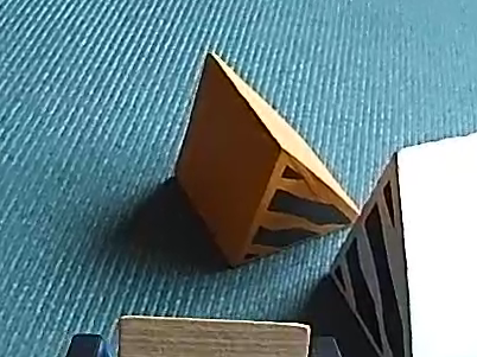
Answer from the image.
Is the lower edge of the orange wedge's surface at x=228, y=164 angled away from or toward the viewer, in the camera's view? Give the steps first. Normal (right, down, forward): [-0.83, 0.24, -0.51]
Result: Away
